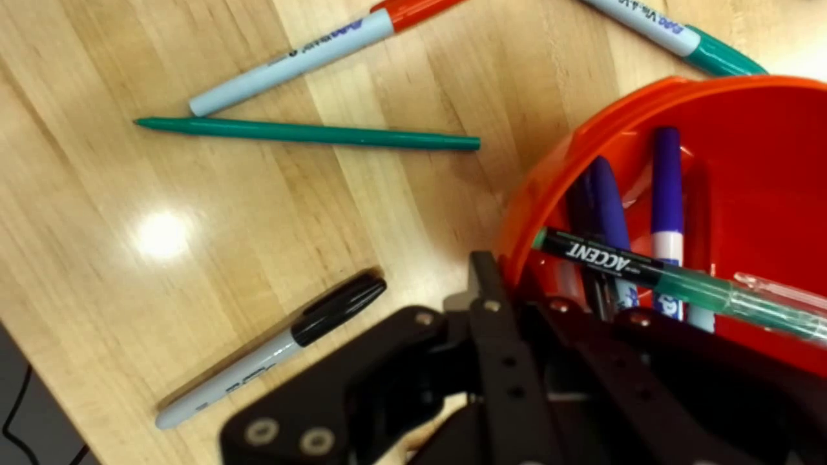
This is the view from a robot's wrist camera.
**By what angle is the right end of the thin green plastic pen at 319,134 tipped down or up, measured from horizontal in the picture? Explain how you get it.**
Ends: right 480,144; left 134,122
Result: down by 4°

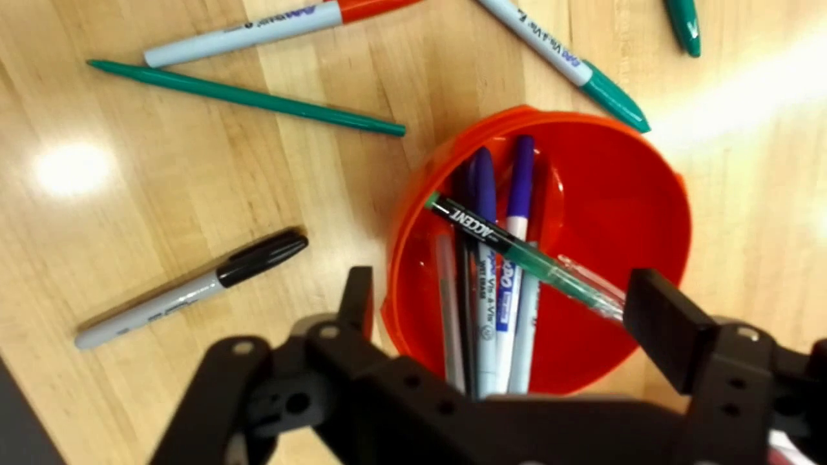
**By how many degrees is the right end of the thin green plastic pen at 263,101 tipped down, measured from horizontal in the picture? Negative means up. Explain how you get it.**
Ends: right 405,132; left 87,62
Result: 12

